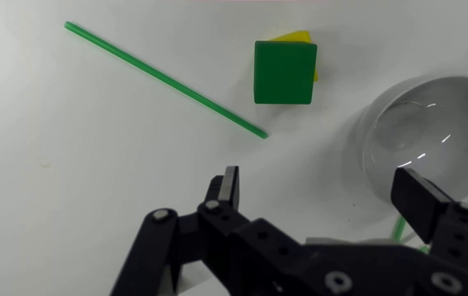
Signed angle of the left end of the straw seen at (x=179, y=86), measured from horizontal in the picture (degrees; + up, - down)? 29
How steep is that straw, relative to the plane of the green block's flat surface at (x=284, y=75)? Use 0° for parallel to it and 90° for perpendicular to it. 7°
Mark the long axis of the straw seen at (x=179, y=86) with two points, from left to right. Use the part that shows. (x=65, y=22) and (x=267, y=136)
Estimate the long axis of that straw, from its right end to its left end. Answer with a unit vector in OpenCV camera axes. (-0.87, -0.47, -0.16)
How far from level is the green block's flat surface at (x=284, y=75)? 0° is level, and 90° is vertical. 8°
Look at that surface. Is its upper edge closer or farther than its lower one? closer
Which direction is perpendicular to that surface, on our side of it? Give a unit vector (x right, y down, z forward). (-0.18, 0.40, -0.90)
